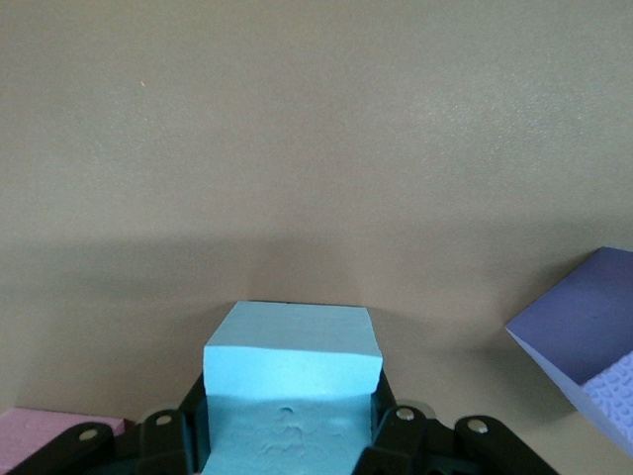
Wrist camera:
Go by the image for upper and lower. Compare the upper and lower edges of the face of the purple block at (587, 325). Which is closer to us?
Lower.

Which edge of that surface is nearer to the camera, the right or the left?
Right.

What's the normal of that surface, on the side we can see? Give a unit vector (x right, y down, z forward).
[-0.67, -0.74, -0.09]

